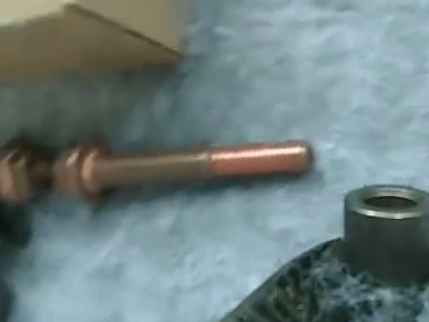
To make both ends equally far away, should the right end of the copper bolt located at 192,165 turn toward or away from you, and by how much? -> turn it 28 degrees away from me
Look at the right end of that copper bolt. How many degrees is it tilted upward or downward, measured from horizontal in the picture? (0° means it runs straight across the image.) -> 5 degrees upward
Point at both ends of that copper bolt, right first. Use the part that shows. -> 312,154 and 53,177
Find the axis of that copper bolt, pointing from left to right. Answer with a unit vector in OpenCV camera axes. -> [0.90, -0.08, -0.42]
